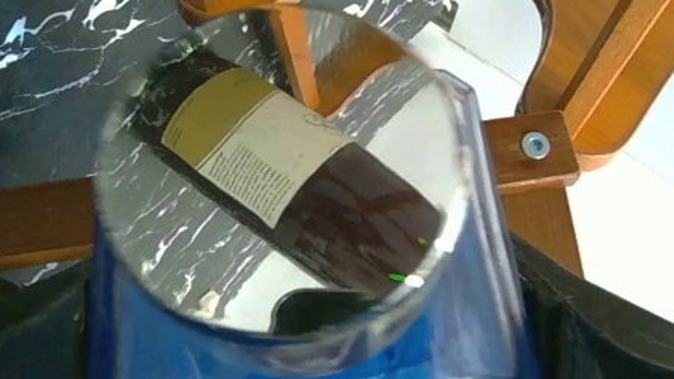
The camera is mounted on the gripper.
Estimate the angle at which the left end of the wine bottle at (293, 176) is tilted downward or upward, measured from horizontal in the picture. upward by 38°
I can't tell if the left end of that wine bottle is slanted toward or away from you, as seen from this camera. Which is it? away from me
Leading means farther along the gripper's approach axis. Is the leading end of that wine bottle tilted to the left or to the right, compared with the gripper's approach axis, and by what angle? to the left by 49°
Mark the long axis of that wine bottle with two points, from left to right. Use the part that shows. (158, 70) and (425, 279)
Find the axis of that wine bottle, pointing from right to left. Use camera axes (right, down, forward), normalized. [-0.75, -0.58, 0.33]
